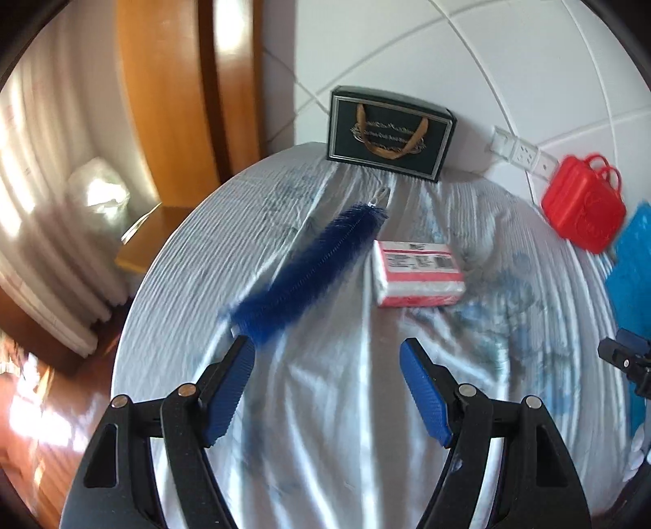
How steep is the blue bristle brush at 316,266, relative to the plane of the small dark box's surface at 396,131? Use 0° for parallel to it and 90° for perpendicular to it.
66 degrees.
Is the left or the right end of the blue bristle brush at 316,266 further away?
The right end.
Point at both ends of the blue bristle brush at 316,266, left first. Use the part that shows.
241,339 and 393,194
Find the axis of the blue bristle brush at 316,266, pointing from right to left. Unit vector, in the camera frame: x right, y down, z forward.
[-0.62, 0.60, -0.50]
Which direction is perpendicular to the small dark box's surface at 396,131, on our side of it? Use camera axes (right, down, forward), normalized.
[-0.24, 0.74, -0.62]
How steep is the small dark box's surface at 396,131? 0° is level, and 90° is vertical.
90 degrees.
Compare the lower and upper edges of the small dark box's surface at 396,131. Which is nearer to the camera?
The upper edge.
